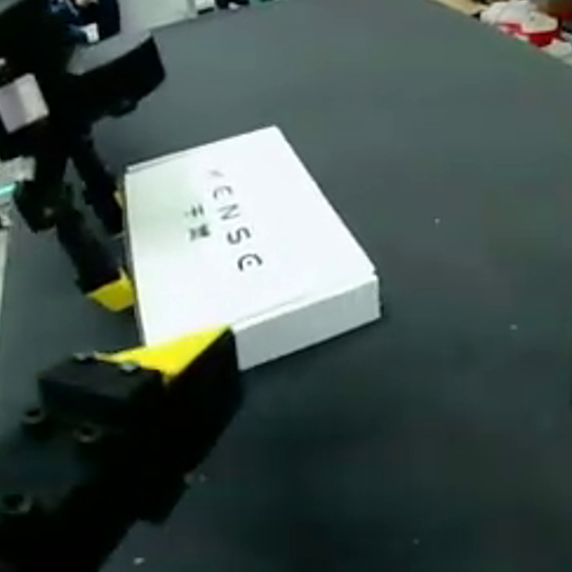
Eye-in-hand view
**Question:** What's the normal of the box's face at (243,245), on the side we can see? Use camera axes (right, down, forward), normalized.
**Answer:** x=-0.15, y=-0.64, z=-0.75

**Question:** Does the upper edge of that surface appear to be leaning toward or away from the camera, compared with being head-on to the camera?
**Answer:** Away

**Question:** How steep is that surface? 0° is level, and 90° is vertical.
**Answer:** 2°

